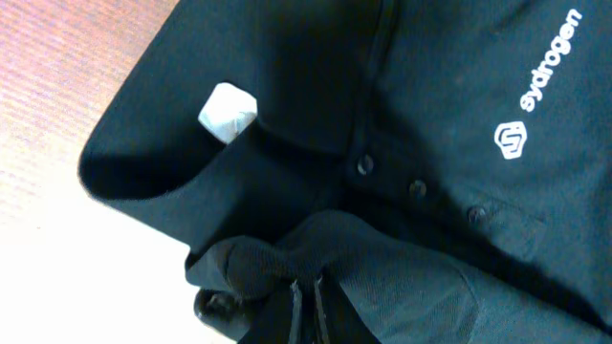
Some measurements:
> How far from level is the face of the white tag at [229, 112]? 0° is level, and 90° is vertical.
2 degrees
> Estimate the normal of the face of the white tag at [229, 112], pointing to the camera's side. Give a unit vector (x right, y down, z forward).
(0.11, 0.25, -0.96)
